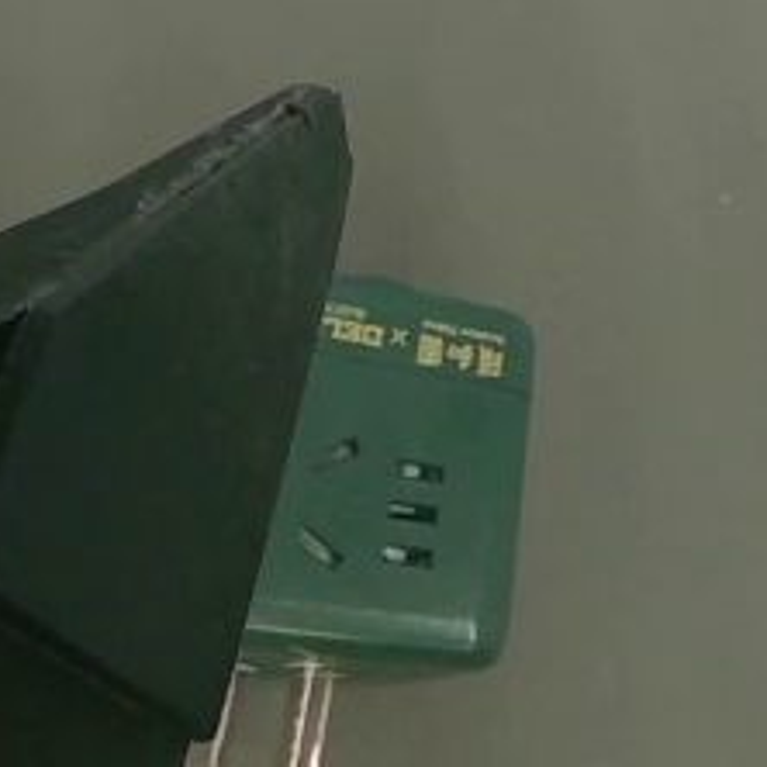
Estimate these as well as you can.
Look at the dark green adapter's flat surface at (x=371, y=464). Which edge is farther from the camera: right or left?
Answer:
The right edge
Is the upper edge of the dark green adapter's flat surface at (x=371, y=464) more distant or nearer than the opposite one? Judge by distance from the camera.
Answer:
More distant
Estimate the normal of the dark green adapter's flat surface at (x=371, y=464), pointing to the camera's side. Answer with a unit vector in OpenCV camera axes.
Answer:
(0.34, -0.20, -0.92)
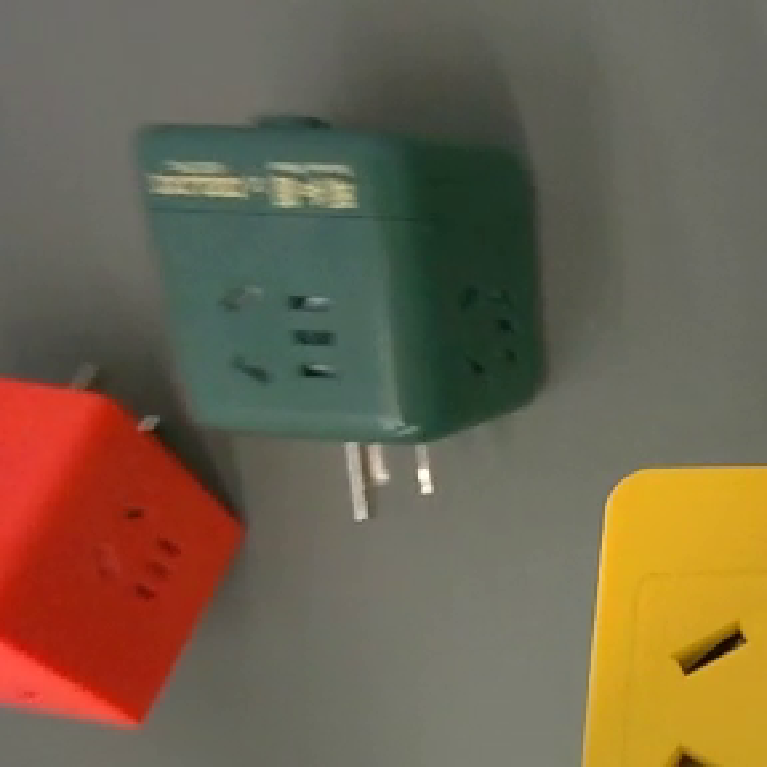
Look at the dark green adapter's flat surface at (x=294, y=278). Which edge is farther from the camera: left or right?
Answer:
The left edge
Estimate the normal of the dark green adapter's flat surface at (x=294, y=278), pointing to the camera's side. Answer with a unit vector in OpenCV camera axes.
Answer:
(-0.53, 0.16, -0.83)
